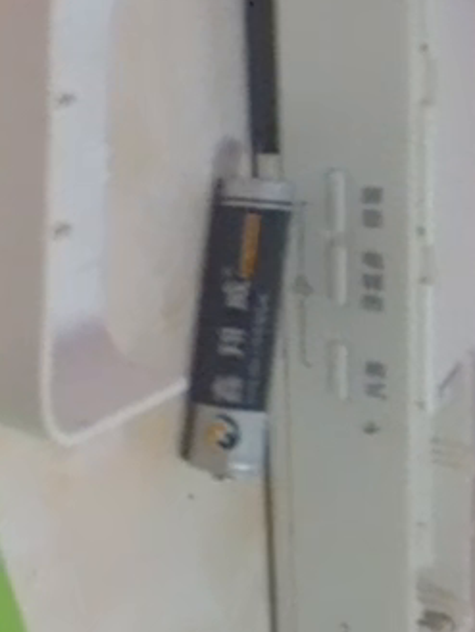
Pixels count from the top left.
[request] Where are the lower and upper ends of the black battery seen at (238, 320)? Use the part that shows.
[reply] (220, 479) and (256, 160)
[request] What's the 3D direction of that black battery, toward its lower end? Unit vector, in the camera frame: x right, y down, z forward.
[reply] x=-0.12, y=0.99, z=0.05
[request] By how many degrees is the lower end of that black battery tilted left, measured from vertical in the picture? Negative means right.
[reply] 6
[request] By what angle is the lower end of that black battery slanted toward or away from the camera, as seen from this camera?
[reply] 3° away
